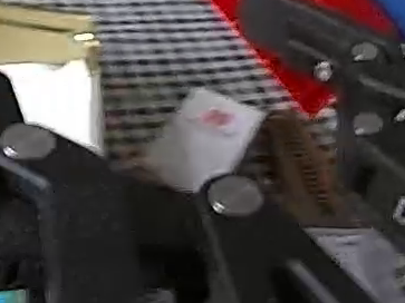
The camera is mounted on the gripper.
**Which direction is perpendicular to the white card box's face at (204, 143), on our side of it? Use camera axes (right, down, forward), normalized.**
[0.28, -0.73, -0.62]

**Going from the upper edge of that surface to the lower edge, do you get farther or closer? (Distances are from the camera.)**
Closer

